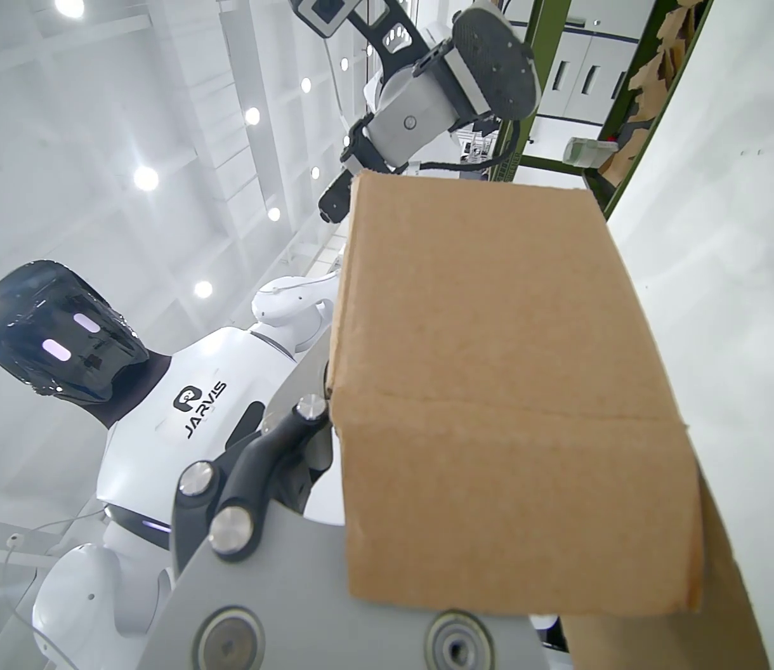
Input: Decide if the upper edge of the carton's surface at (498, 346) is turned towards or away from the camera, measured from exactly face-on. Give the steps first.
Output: Normal (right, down, forward): x=0.06, y=-0.51, z=-0.86
Result: Away.
